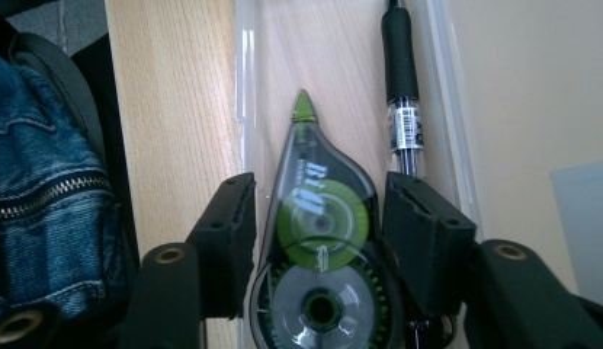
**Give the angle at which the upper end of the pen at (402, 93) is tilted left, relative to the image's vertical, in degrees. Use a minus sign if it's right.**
6

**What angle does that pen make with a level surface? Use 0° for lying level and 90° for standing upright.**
2°

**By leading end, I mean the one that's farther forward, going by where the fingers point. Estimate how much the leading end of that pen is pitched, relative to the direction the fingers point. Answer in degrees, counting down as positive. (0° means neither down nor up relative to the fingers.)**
-58

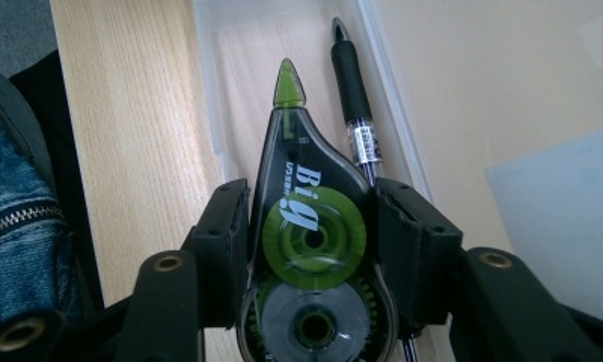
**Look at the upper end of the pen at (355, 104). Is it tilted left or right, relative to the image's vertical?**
Left

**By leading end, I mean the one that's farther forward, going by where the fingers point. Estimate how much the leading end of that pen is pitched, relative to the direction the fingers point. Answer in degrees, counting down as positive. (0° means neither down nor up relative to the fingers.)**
-54

